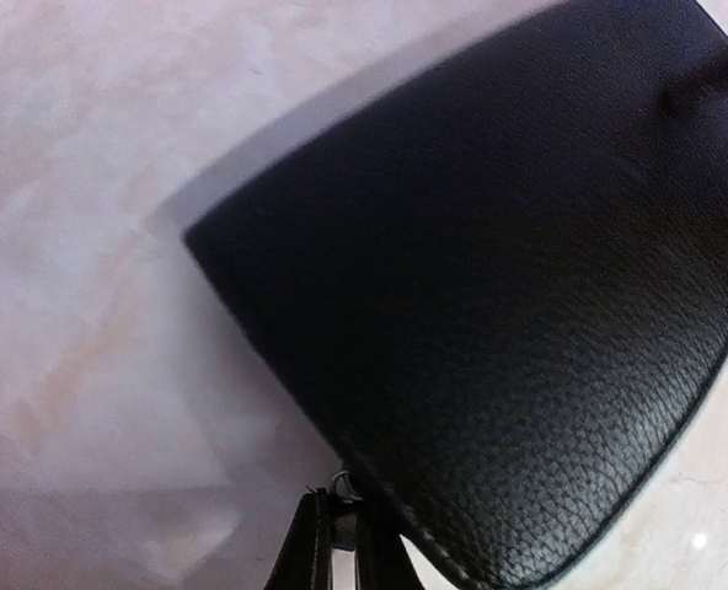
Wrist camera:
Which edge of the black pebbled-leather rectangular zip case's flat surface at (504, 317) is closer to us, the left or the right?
The left edge.

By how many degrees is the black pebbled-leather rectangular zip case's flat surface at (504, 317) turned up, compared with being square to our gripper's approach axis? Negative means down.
45

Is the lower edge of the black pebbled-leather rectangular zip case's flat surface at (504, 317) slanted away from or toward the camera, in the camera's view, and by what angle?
Toward the camera by 17 degrees.

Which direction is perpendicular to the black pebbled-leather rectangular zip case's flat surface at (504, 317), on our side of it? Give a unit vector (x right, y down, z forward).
x=0.07, y=-0.32, z=-0.94

